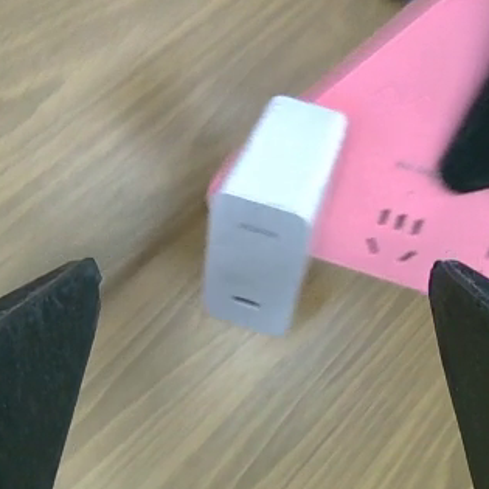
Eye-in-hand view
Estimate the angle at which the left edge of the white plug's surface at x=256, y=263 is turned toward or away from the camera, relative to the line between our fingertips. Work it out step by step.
Normal (right, down, forward): x=-0.33, y=0.73, z=-0.59
Line between the fingertips: x=1.00, y=0.00, z=-0.08
Result: Away by 17°.
